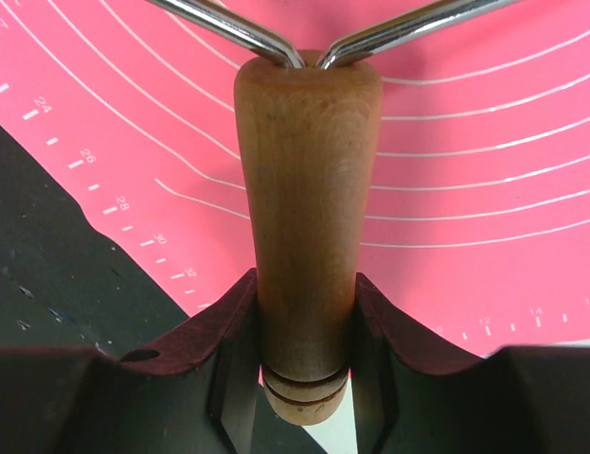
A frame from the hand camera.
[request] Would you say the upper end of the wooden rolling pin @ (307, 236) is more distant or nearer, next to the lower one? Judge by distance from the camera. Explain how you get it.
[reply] Ends: upper (307, 51); lower (307, 425)
Axis, lower to upper (right, down, forward): x=-0.02, y=-0.84, z=-0.54
Result: Nearer.
